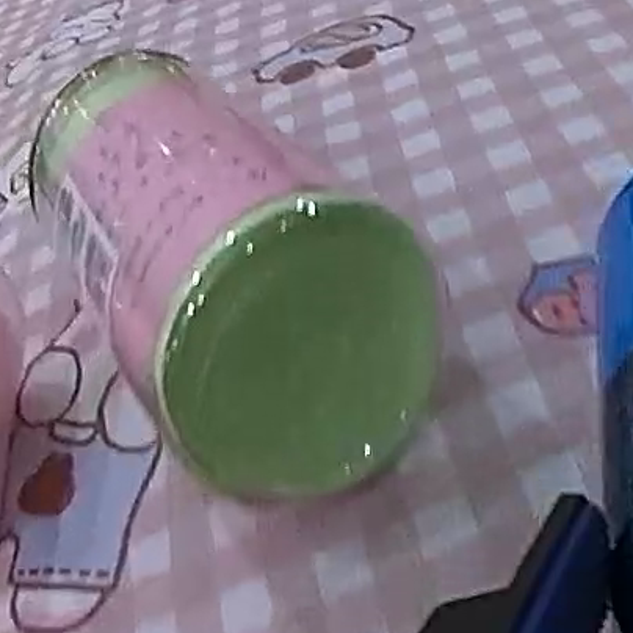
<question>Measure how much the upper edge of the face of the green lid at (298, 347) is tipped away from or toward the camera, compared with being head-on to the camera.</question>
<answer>Toward by 24 degrees</answer>
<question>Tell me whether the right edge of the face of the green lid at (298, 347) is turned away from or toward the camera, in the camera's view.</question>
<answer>Away</answer>
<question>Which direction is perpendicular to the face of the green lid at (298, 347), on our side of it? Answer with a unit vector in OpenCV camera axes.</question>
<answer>x=0.44, y=0.35, z=-0.83</answer>
